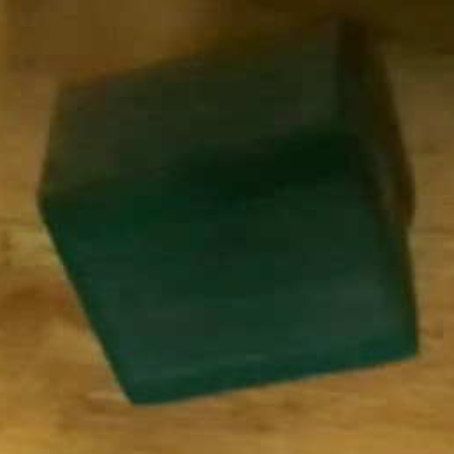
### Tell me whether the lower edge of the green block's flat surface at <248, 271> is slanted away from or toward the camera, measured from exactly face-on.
Away

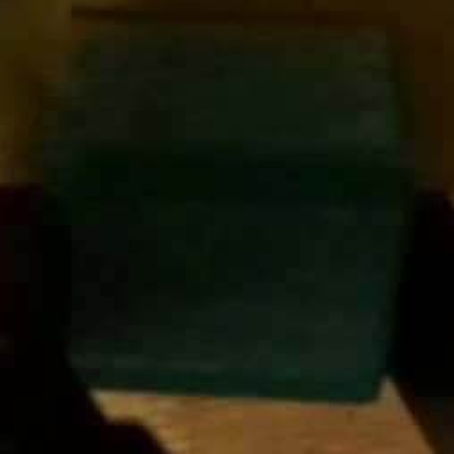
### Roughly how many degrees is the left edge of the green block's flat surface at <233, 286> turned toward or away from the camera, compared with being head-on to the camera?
Away by 3°

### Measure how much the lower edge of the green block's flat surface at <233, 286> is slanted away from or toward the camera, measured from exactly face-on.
Away by 36°

